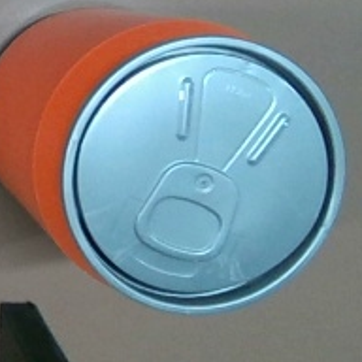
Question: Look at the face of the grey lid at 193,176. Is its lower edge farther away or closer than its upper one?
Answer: farther away

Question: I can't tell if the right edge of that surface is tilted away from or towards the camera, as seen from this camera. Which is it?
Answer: away from the camera

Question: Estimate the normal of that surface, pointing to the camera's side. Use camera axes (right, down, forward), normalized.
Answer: [0.38, 0.28, -0.88]

